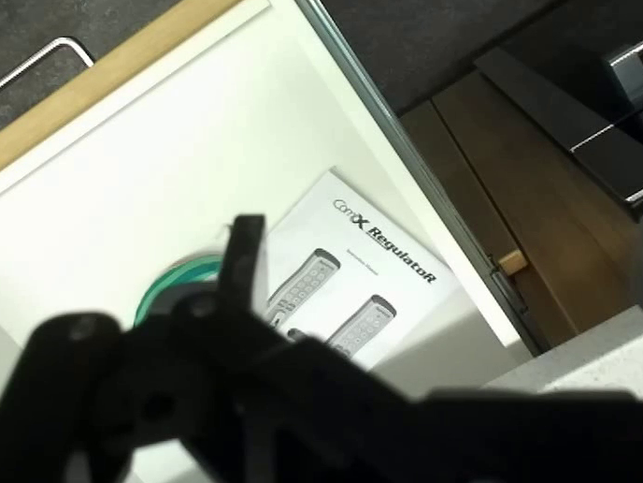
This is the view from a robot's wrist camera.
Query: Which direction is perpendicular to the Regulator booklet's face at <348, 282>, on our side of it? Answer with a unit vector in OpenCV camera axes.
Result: x=-0.04, y=0.45, z=-0.89
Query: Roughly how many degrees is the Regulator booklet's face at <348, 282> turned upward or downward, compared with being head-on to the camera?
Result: downward by 30°
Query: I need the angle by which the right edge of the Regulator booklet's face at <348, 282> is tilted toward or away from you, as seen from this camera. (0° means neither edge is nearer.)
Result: 0°
